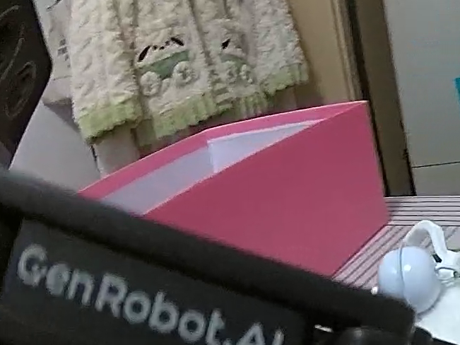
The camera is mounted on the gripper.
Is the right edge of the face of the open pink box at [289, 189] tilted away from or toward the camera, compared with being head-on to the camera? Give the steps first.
Normal (right, down, forward): x=0.71, y=-0.07, z=-0.70
Result: Away from the camera.

